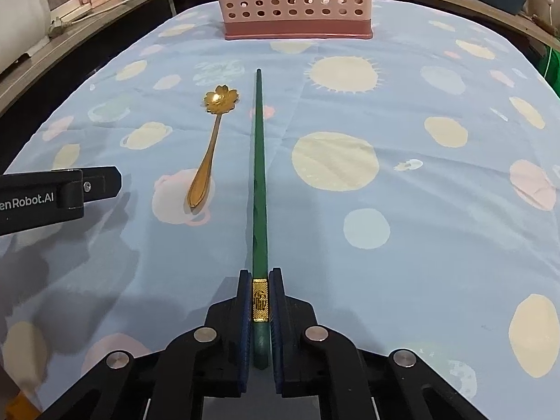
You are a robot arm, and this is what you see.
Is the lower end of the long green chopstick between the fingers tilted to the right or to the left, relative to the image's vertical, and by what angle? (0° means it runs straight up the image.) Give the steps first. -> Ends: lower (261, 369); upper (258, 69)
Result: 0 deg
